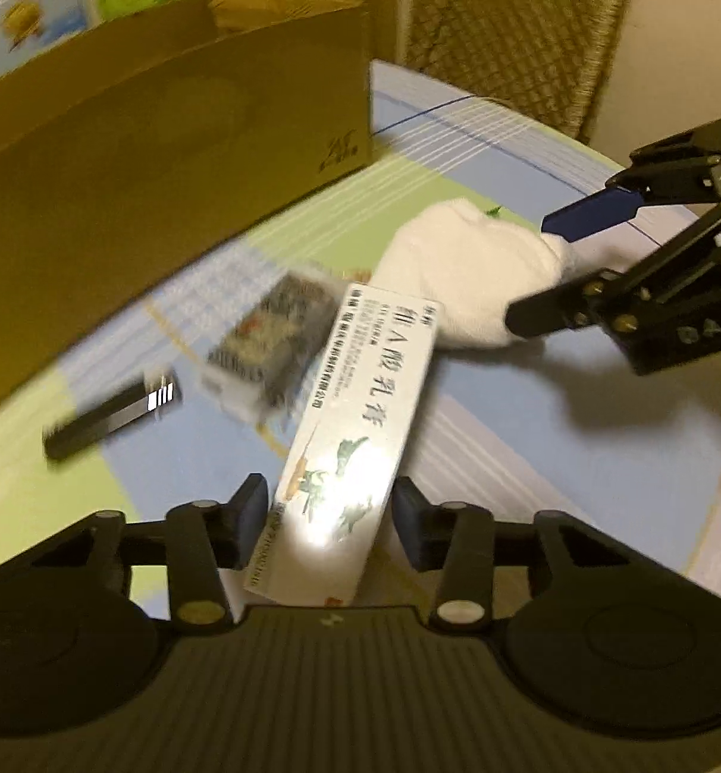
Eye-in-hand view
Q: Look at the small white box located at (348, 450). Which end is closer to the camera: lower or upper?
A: Lower
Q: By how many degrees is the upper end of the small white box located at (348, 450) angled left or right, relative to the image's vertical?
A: Right by 19°
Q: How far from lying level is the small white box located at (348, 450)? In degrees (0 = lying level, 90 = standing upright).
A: 6°
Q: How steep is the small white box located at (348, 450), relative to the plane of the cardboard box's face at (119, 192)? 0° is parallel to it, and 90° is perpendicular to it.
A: 30°
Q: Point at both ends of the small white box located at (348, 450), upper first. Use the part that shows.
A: (401, 291) and (293, 607)
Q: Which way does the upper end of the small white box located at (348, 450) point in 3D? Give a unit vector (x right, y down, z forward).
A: x=0.30, y=-0.87, z=0.38
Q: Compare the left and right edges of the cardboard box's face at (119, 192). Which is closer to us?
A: Left
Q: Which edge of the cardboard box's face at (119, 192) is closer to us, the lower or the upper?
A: Upper
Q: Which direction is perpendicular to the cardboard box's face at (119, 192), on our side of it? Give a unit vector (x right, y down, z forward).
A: x=0.67, y=0.66, z=-0.33
